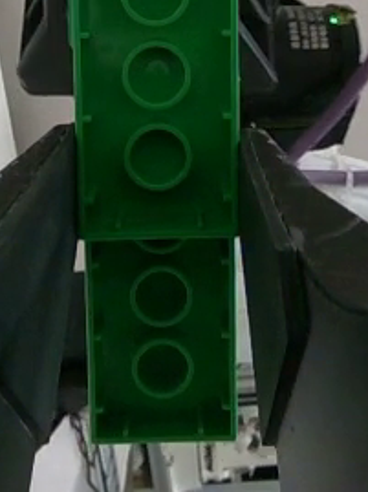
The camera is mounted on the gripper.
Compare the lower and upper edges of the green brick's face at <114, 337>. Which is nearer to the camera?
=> The upper edge.
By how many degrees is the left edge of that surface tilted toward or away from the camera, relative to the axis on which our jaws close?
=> 4 degrees toward the camera.
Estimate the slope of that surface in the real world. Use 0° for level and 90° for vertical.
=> 84 degrees.
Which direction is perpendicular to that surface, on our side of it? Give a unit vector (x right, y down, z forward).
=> x=0.05, y=0.36, z=-0.93
